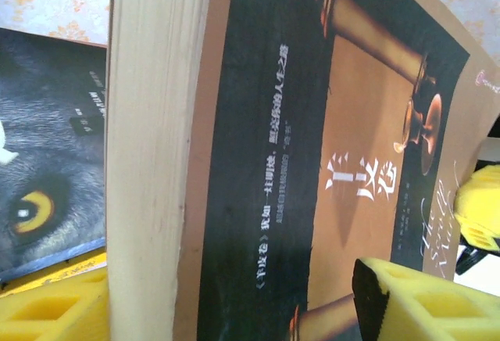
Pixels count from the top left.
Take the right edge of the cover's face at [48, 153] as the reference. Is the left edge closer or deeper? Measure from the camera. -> closer
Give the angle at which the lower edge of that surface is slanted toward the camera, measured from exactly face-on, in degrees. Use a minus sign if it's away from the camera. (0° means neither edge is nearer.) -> 38
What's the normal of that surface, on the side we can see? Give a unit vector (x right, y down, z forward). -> [0.60, -0.58, -0.56]
